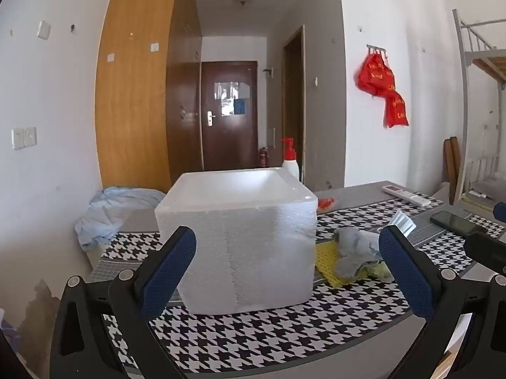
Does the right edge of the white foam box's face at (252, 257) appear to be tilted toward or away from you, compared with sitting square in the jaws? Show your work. Normal (right, down, forward): [0.10, 0.31, -0.94]
Line between the fingertips: [0.99, 0.01, -0.14]
Result: Away from me
